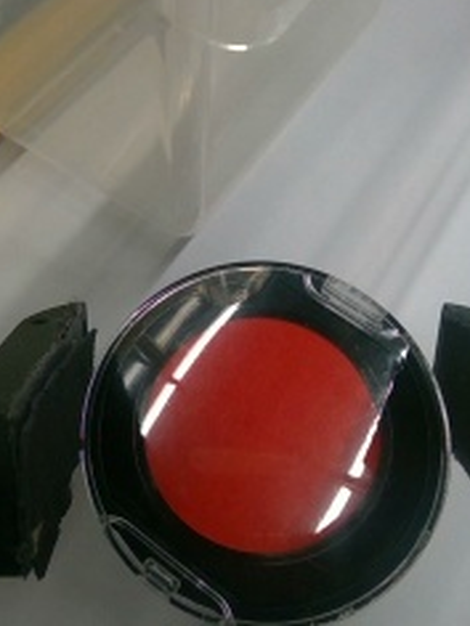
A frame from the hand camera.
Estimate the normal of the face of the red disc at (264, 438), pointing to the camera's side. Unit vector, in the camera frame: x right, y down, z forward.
(0.04, -0.39, -0.92)
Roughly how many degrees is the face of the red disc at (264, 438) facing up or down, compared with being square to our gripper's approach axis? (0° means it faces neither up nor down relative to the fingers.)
up by 41°
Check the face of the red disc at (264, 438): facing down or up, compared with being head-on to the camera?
up
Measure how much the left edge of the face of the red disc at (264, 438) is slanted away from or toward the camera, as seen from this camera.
toward by 5°
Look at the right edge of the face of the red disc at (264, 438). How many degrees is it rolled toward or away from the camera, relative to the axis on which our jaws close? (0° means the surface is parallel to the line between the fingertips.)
0°
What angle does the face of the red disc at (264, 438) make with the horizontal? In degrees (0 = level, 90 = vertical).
4°
